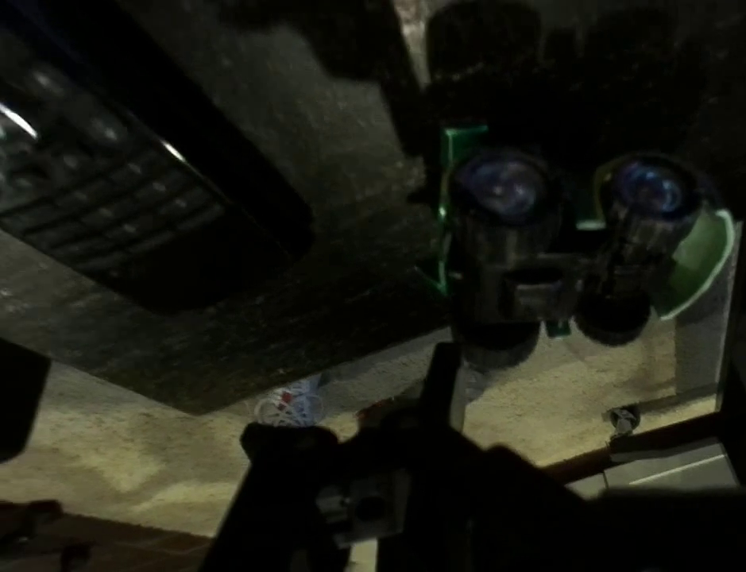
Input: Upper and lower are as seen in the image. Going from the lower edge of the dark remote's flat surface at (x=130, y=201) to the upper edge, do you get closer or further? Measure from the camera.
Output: Closer.
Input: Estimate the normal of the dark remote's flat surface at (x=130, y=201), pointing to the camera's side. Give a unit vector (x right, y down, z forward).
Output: (0.11, 0.79, -0.61)
